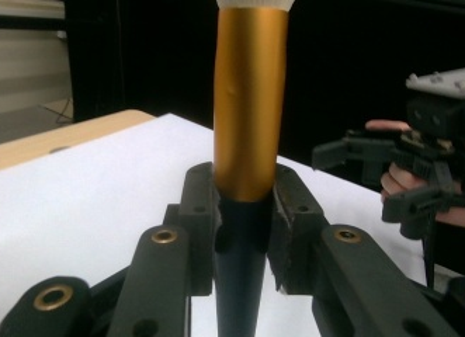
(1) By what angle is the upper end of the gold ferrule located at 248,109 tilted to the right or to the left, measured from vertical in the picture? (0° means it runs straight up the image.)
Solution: To the right by 3 deg
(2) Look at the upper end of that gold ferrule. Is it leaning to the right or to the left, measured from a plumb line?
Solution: To the left
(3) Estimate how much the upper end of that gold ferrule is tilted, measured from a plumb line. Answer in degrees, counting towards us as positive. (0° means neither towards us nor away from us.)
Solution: -6
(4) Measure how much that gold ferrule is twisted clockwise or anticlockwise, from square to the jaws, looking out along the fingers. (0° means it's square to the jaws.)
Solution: 0 deg
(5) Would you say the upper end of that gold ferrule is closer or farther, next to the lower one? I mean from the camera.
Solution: Closer
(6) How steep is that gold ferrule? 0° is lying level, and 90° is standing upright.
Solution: 77 deg
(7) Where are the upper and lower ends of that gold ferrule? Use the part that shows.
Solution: 252,7 and 244,201
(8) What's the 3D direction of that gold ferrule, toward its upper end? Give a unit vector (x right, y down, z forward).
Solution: (0.03, -0.93, -0.36)
